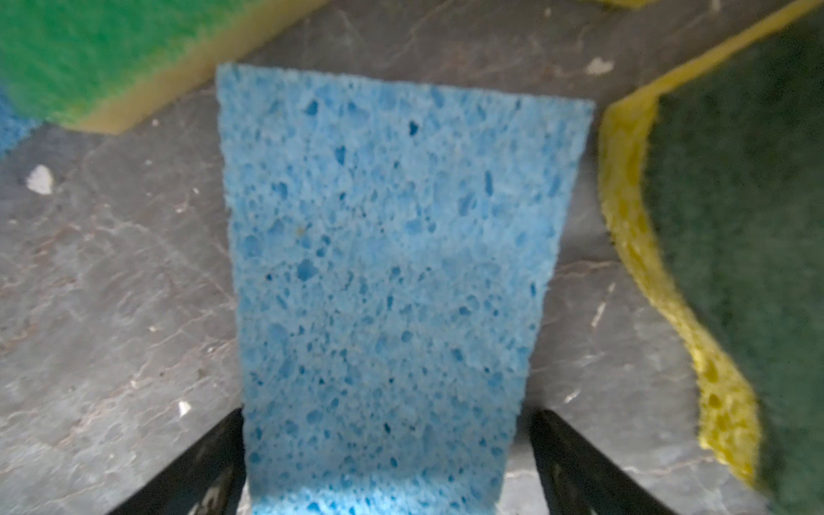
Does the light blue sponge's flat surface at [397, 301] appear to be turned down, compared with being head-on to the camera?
yes
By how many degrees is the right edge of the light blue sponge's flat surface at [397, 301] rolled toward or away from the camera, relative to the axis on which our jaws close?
toward by 1 degree
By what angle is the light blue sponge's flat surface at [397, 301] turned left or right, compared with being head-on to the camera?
right by 1 degree
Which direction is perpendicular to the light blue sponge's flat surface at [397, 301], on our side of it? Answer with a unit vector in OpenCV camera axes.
(0.06, 0.27, -0.96)
